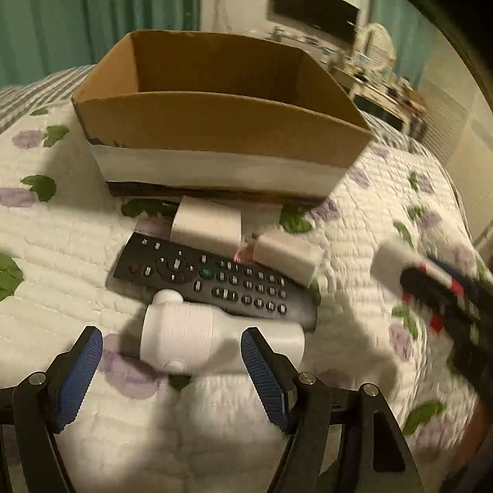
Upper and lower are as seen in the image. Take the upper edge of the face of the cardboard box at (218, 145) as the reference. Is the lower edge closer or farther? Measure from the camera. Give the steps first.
Normal (right, down, forward): [0.09, 0.87, -0.48]
Result: farther
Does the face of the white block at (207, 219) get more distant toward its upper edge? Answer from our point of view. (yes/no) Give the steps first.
Normal (right, down, forward): [0.32, -0.66, -0.68]
Result: yes
